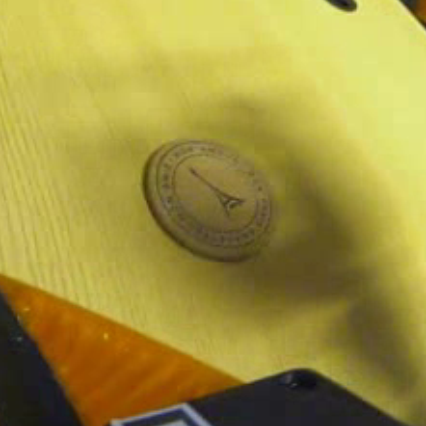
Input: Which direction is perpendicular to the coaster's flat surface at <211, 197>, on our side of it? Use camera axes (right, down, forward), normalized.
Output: [0.54, -0.48, -0.69]
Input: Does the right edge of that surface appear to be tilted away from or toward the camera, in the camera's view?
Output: Away.
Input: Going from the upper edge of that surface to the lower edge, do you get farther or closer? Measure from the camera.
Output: Closer.
